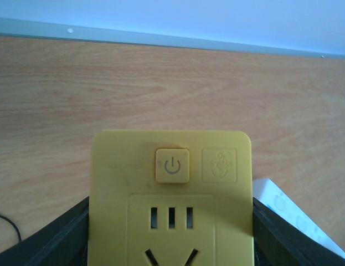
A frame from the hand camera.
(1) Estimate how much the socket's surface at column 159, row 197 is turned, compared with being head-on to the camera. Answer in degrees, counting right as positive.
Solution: 0
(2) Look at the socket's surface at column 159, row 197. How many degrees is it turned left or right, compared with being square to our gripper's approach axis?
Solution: 4 degrees right
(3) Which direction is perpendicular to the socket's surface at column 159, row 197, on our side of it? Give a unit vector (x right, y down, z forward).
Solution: (0.06, -0.16, -0.99)
